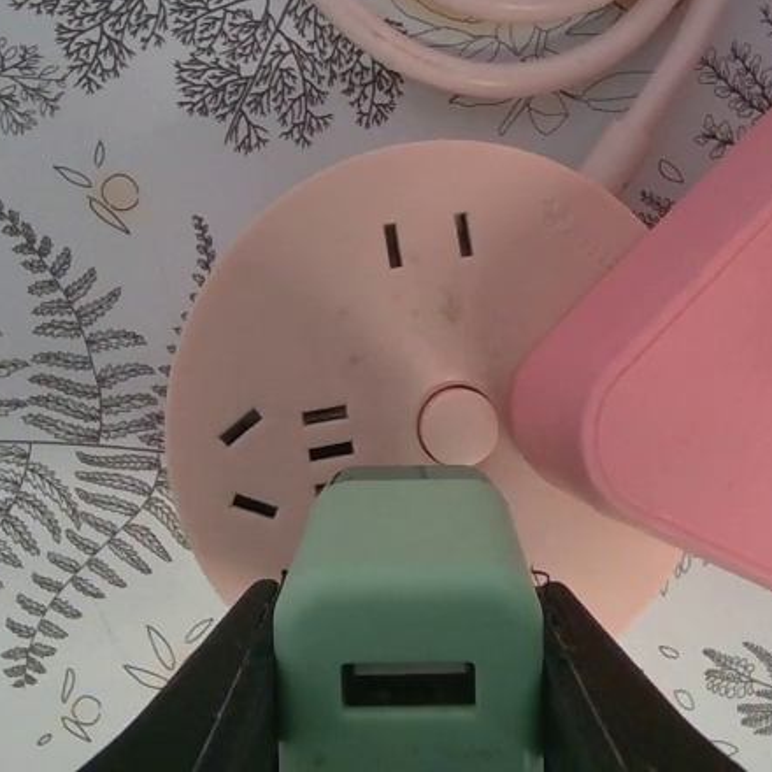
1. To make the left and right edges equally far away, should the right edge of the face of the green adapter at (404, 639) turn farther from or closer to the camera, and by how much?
turn it 2° closer to the camera
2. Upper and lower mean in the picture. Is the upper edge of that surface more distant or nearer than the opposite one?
nearer
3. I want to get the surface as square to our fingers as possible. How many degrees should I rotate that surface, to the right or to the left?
turn it 2° left
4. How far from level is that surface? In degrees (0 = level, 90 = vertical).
8°
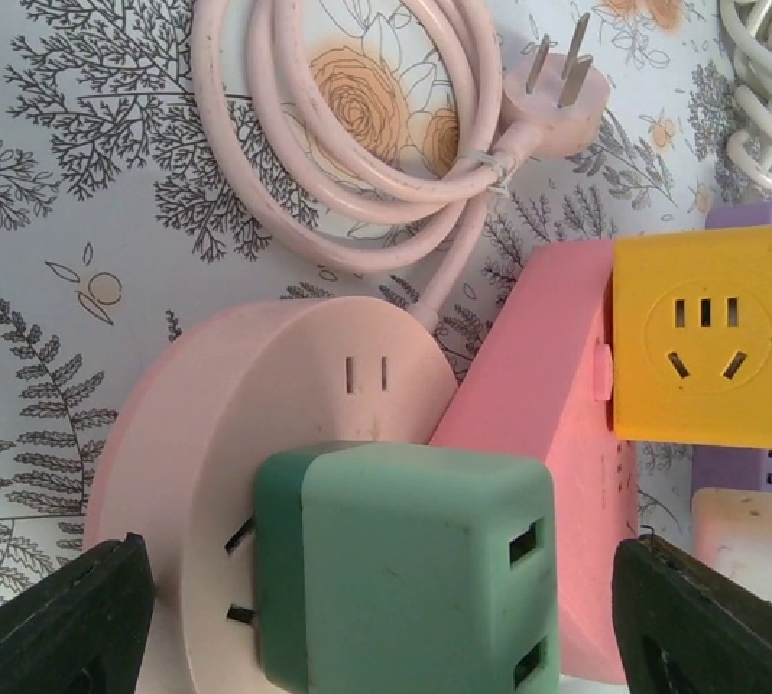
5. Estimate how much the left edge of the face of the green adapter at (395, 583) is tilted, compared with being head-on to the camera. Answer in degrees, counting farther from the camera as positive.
31
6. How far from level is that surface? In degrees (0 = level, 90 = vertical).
69°
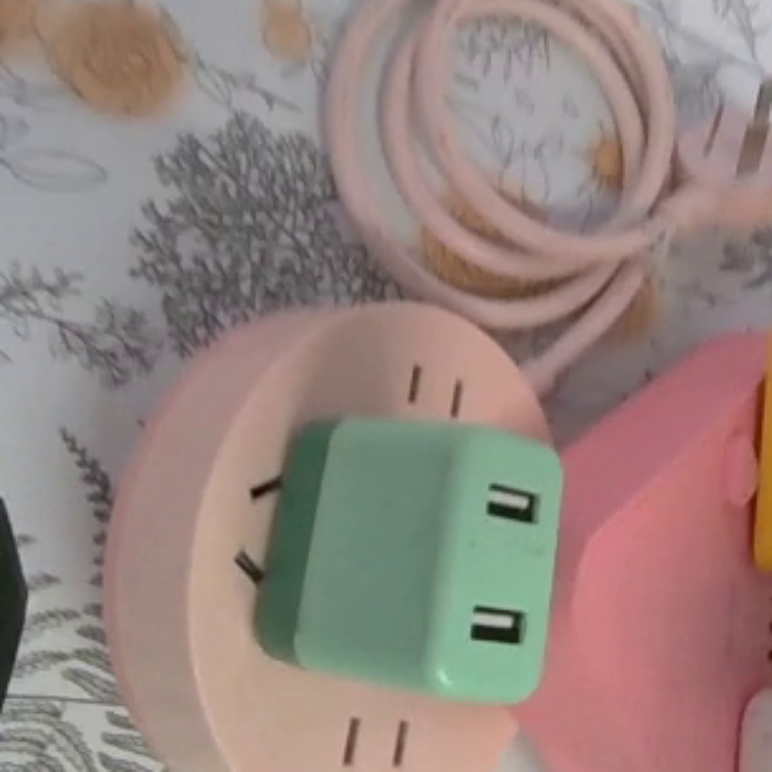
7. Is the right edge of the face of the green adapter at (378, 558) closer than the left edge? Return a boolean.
true
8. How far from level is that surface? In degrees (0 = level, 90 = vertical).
72°
